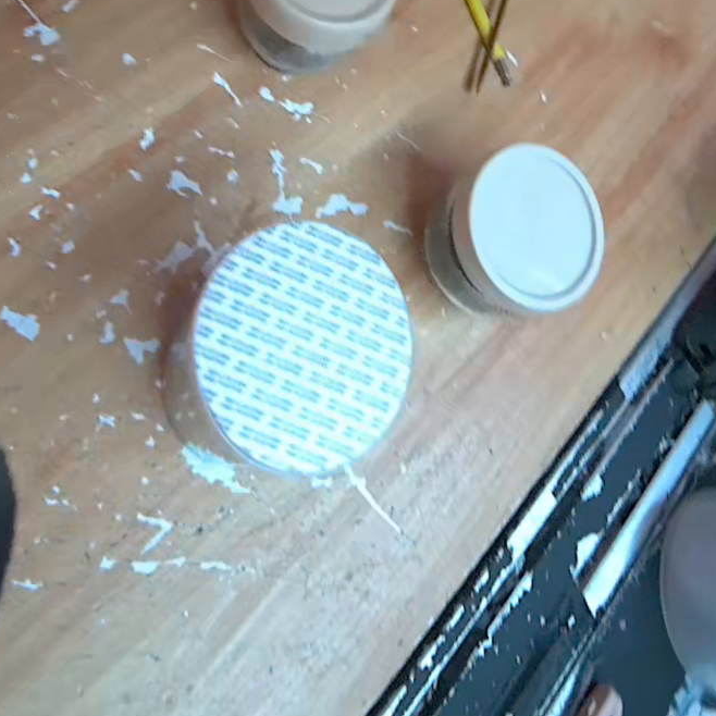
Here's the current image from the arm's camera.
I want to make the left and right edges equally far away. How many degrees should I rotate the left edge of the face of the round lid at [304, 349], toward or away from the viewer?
Turn it 16° away from the viewer
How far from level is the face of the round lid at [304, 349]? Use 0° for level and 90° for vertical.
2°
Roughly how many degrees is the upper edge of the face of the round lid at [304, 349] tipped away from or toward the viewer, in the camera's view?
7° away
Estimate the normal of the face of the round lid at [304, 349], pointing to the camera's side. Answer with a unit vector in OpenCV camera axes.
x=0.34, y=-0.10, z=-0.93
